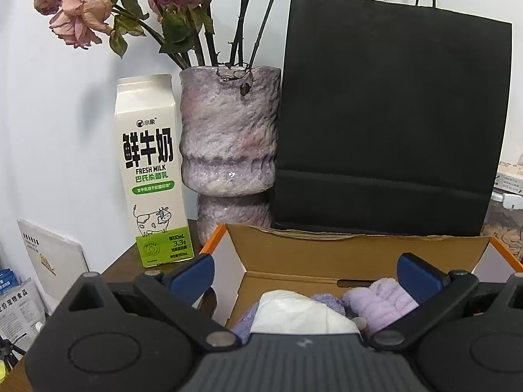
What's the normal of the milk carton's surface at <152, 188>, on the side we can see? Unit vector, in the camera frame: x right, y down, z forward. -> x=0.37, y=0.34, z=-0.86
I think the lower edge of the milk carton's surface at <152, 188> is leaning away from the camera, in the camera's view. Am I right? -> Yes
